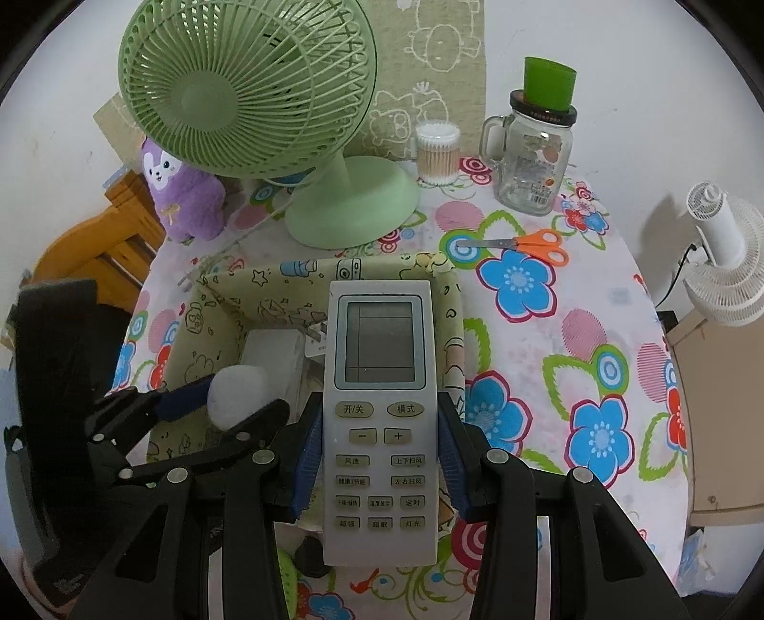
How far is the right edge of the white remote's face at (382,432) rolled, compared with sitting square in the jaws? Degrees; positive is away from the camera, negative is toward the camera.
-2
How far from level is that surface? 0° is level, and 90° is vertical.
11 degrees
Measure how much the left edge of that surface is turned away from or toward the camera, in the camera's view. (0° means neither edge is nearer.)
away from the camera by 1 degree
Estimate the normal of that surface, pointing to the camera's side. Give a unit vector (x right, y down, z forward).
[-0.02, -0.38, -0.92]
